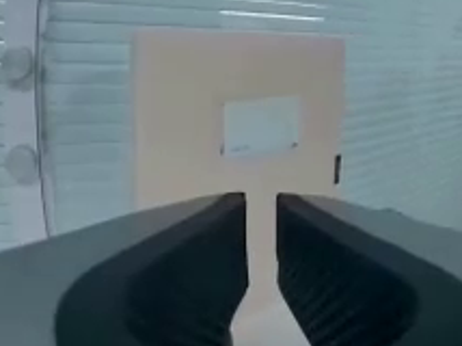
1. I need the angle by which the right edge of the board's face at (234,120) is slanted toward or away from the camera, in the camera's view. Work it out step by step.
Normal (right, down, forward): (0.39, 0.33, -0.86)
Result: Away from the camera by 24 deg.
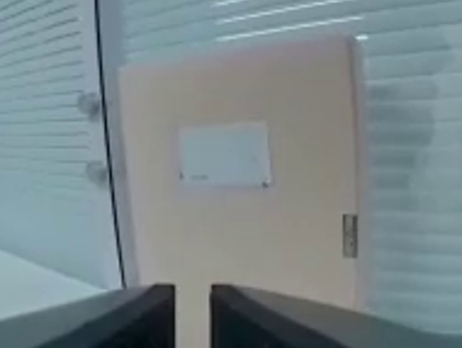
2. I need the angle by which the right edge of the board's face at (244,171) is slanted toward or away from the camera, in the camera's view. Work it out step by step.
Normal (right, down, forward): (-0.44, 0.23, -0.87)
Result: Toward the camera by 24 deg.
